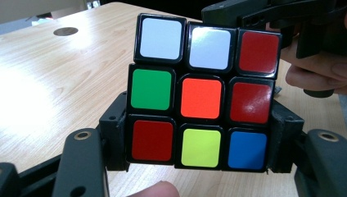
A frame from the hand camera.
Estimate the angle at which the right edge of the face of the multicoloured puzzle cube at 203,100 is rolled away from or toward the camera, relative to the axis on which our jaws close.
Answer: away by 1 deg
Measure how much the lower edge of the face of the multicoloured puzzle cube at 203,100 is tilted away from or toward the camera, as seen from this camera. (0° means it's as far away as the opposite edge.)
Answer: away by 6 deg
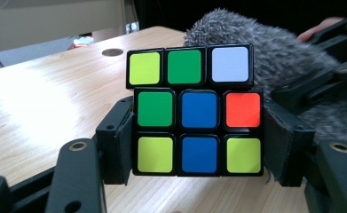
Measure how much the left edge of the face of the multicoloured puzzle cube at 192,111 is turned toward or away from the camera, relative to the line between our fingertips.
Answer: away by 7 deg
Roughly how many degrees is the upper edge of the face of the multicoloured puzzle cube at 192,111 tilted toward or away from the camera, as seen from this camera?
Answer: away by 3 deg
